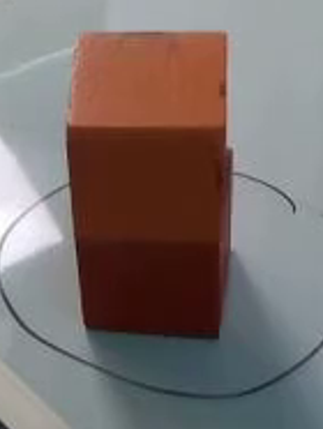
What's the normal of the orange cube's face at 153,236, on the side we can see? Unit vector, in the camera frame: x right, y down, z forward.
(-0.03, 0.71, -0.70)
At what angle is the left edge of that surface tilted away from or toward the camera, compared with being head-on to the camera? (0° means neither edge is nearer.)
Away from the camera by 3 degrees.
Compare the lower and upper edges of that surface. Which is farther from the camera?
The lower edge.
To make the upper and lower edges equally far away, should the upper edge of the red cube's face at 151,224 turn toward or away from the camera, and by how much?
Turn it away from the camera by 46 degrees.
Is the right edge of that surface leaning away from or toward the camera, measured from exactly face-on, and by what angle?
Toward the camera by 3 degrees.
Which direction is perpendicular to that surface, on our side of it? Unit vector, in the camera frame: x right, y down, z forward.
(-0.03, 0.72, -0.70)
